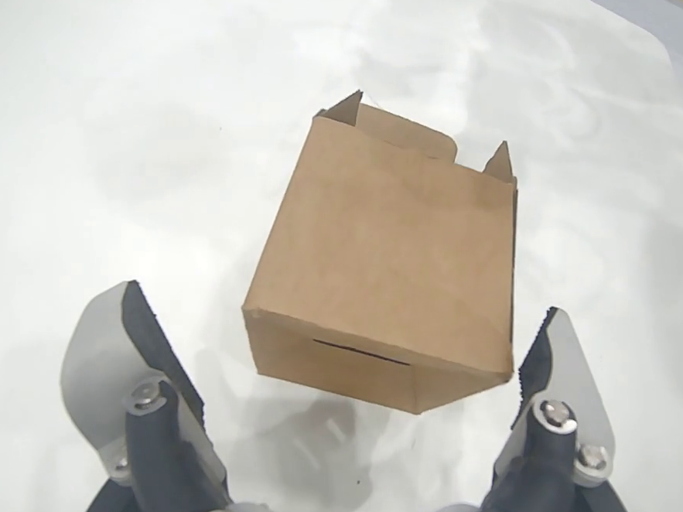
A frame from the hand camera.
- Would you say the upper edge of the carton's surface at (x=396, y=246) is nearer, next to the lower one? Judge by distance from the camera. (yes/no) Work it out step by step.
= Normal (right, down, forward): x=0.14, y=-0.51, z=-0.85
Result: No.
